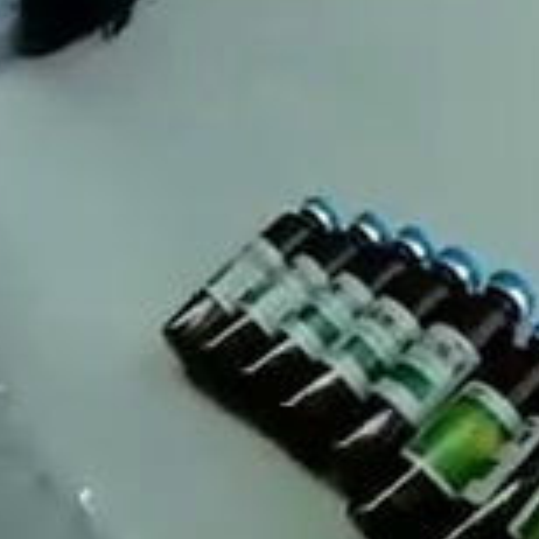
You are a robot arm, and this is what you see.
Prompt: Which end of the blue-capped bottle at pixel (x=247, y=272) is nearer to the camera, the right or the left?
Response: Left

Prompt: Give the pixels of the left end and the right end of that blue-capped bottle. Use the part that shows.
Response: (x=172, y=346) and (x=327, y=202)

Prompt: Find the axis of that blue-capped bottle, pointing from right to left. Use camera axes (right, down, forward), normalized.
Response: [-0.73, 0.61, -0.31]

